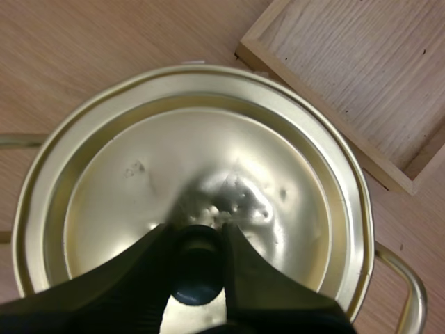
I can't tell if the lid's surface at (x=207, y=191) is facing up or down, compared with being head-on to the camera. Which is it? Down.
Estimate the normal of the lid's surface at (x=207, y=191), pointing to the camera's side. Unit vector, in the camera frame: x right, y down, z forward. [0.03, 0.11, -0.99]
